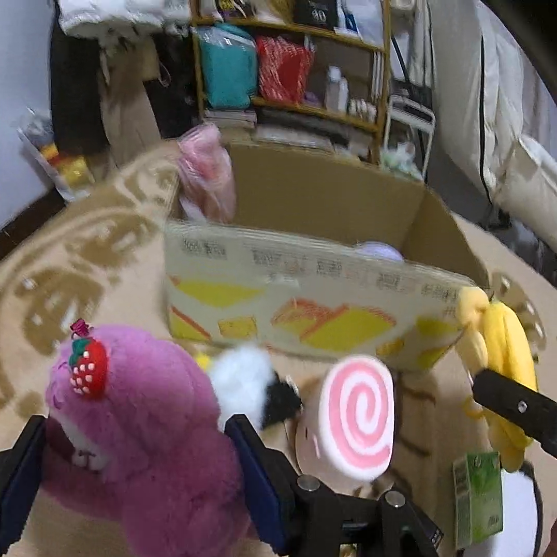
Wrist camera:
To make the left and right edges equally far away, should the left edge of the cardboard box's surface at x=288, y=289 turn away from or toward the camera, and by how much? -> Turn it away from the camera by 4 degrees
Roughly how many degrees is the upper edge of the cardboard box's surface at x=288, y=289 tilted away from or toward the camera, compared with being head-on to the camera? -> Toward the camera by 47 degrees
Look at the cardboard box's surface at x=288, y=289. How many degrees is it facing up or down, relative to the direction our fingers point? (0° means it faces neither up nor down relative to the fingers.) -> Down by 43 degrees
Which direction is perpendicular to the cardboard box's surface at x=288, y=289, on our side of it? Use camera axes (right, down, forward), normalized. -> (0.04, 0.71, -0.71)
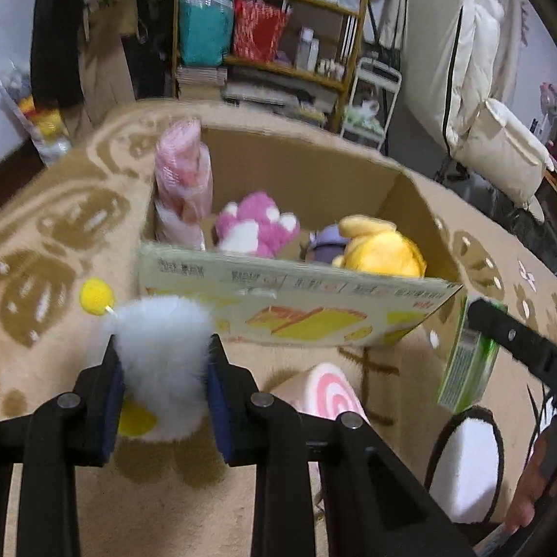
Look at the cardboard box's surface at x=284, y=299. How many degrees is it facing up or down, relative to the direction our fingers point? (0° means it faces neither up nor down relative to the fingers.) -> Down by 40 degrees
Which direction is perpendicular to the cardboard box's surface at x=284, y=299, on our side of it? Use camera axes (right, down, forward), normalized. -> (0.10, 0.84, -0.54)
